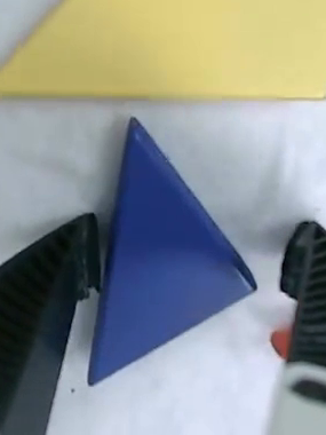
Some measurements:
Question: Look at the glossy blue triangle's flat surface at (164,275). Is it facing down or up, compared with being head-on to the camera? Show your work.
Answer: Normal (right, down, forward): (0.17, 0.45, -0.88)
Result: Down.

